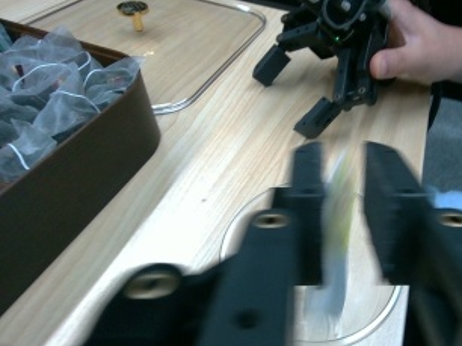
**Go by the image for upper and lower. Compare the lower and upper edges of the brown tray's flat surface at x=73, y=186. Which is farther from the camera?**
lower

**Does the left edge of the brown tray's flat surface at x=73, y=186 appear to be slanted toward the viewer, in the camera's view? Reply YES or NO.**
YES

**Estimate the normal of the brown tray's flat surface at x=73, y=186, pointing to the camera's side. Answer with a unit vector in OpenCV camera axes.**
(0.88, 0.29, -0.37)

